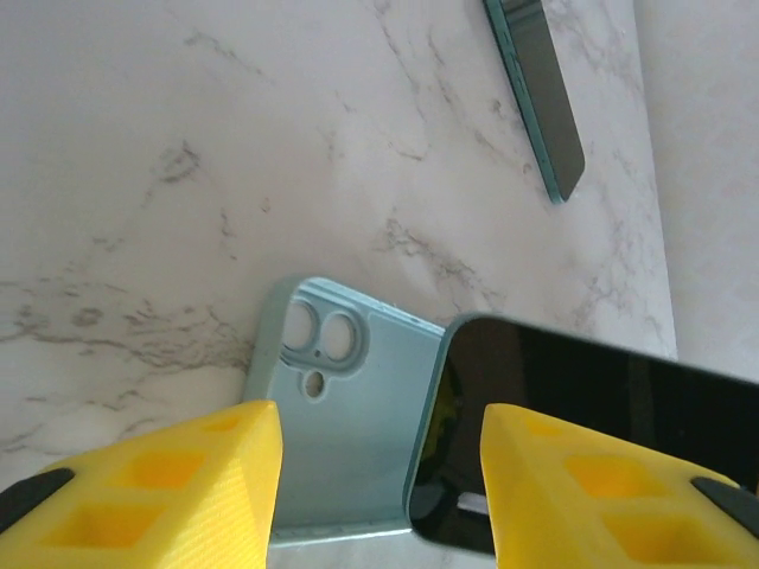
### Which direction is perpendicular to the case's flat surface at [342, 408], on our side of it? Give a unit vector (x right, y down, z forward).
x=0.75, y=-0.10, z=-0.66

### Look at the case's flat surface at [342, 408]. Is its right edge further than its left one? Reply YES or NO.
YES

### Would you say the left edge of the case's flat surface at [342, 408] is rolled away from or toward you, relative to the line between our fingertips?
Toward

